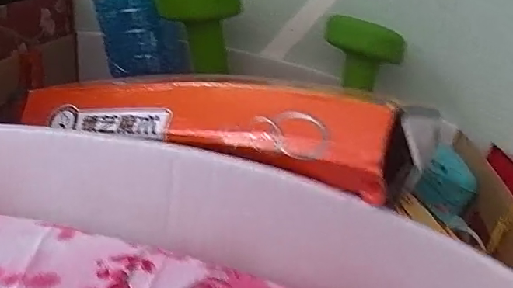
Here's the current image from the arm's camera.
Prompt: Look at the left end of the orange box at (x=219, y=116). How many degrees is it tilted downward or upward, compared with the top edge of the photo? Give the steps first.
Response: Ends: left (x=20, y=108); right (x=413, y=161)
Result: 8° upward

